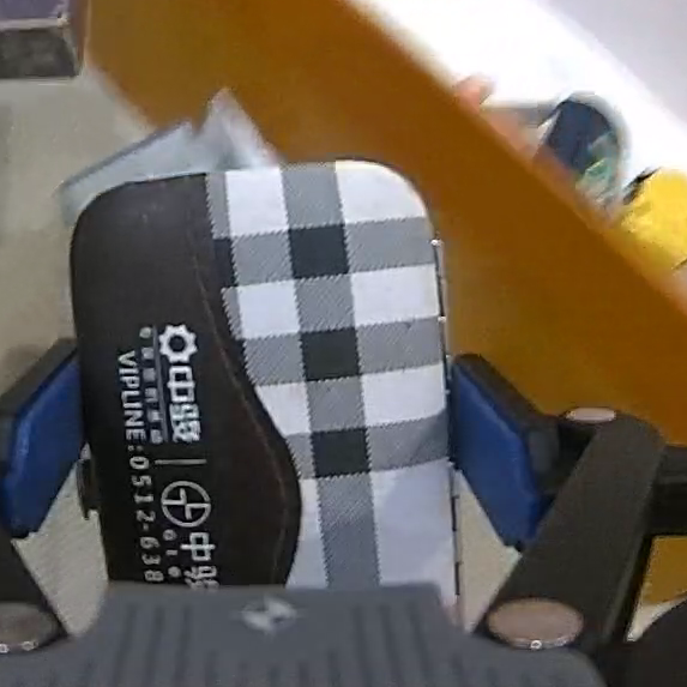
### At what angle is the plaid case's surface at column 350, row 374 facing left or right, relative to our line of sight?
5° right

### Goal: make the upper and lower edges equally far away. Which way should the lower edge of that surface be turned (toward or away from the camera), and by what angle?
turn it 6° toward the camera

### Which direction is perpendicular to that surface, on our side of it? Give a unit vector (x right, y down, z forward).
x=0.07, y=0.08, z=-0.99

